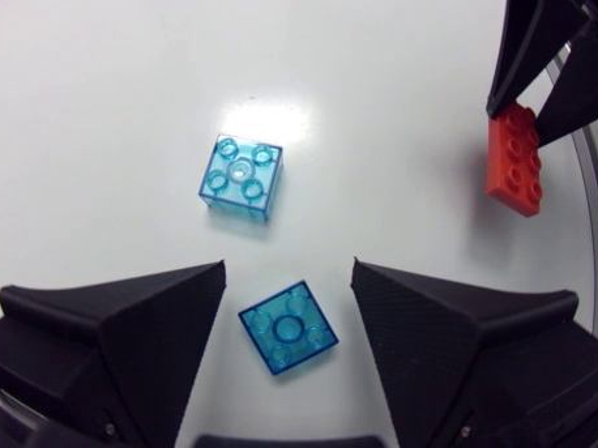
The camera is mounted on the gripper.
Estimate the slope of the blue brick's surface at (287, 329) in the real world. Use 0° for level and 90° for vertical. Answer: 0°
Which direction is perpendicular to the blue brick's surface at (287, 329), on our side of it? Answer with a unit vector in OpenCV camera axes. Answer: [0.04, -0.18, -0.98]
